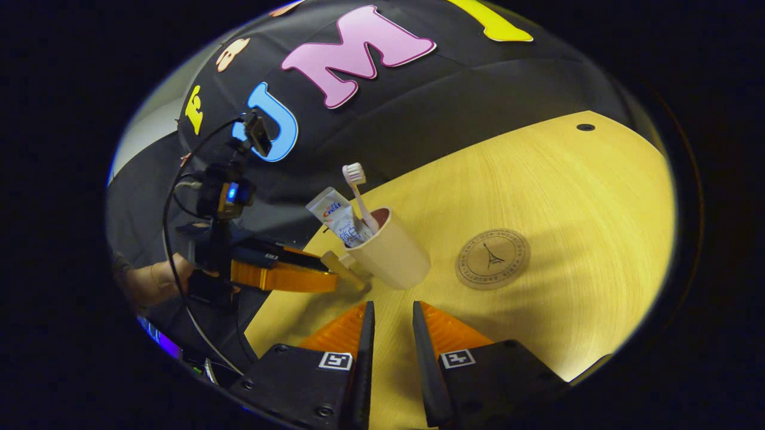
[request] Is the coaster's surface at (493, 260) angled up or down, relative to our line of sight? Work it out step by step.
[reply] Normal (right, down, forward): (-0.60, -0.70, -0.37)
Result: Up.
